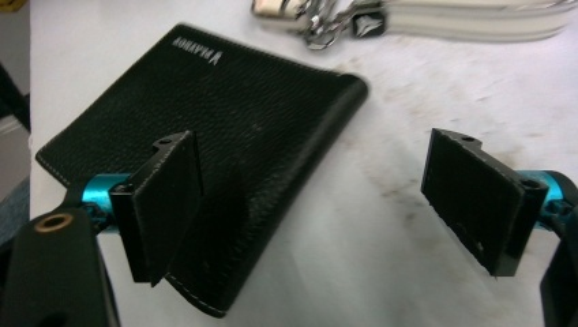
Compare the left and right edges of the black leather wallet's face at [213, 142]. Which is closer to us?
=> The right edge
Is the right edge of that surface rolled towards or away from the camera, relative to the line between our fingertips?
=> Towards the camera
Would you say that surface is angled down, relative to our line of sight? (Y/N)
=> N
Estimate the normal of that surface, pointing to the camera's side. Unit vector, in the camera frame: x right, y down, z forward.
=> (-0.22, -0.47, -0.86)
